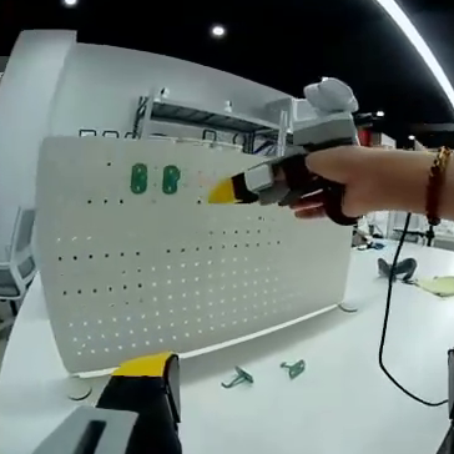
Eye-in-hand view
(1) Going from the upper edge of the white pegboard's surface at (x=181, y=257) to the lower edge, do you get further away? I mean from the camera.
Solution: yes
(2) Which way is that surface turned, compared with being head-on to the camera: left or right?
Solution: right
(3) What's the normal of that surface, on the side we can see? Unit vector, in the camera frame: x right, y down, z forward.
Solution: [0.49, 0.14, -0.86]
